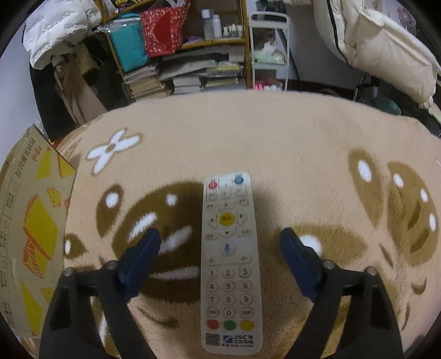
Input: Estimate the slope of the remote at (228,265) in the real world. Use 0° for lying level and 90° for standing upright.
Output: 2°.
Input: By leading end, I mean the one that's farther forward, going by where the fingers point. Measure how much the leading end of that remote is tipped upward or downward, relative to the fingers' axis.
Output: Up by 39°.
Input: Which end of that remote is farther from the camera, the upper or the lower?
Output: Upper.
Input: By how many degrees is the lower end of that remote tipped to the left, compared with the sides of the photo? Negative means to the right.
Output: -1
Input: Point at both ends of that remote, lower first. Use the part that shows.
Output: (230,355) and (225,172)
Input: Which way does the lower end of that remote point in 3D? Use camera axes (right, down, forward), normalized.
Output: [0.01, 0.80, -0.60]
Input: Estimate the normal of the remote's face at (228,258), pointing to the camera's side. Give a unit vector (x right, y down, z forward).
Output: [-0.24, -0.58, -0.78]
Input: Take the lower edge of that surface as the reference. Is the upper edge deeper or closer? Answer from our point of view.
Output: Deeper.
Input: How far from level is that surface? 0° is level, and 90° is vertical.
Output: 9°.
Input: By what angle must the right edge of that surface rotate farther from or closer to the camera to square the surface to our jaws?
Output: Turn it farther from the camera by 14°.
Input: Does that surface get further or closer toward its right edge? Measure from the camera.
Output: Closer.
